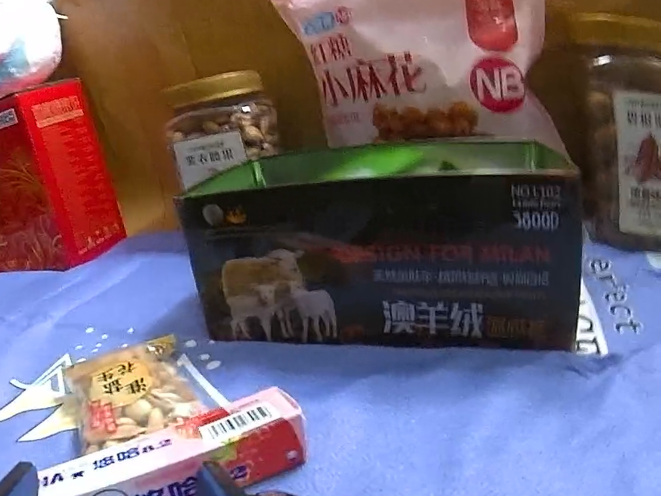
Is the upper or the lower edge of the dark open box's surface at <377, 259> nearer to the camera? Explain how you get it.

Normal (right, down, forward): (-0.22, 0.31, -0.93)
Result: upper

